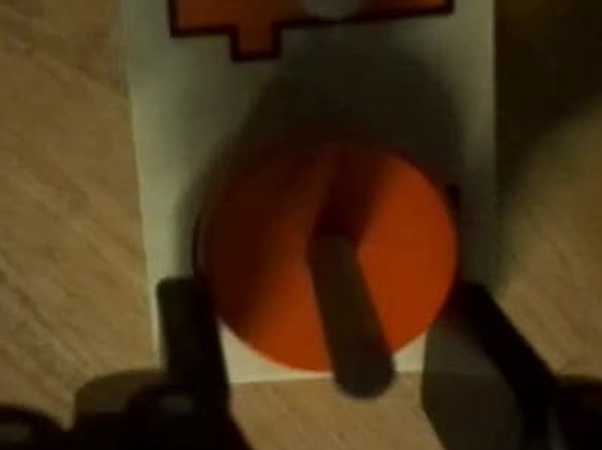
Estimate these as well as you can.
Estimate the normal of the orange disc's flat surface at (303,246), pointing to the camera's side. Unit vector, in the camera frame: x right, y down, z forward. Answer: [0.09, 0.12, -0.99]
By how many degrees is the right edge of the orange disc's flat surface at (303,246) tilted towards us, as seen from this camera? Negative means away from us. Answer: -5
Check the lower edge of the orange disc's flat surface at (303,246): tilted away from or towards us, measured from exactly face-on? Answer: away
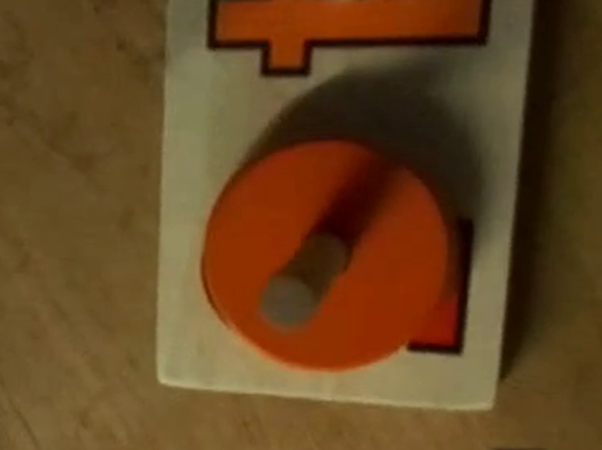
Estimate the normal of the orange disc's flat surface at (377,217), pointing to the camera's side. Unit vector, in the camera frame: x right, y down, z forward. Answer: [-0.13, 0.06, -0.99]
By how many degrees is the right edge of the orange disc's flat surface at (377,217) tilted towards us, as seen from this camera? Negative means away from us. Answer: 4
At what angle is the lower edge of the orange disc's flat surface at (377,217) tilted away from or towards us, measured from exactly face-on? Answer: 3 degrees away
